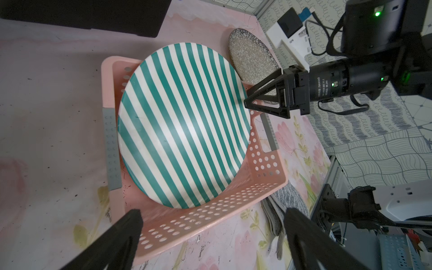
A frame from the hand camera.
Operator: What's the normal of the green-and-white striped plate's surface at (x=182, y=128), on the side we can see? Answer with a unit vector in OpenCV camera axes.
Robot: x=0.65, y=0.09, z=-0.76
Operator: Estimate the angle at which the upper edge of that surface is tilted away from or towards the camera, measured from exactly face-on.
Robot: 4 degrees towards
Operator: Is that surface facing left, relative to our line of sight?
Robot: Nope
